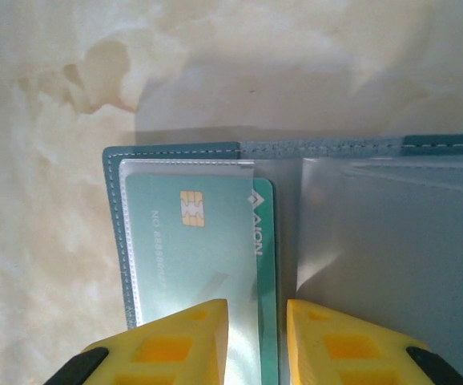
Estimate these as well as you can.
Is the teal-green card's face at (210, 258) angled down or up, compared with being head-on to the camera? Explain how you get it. Normal (right, down, forward): [-0.50, 0.18, -0.85]
Result: down
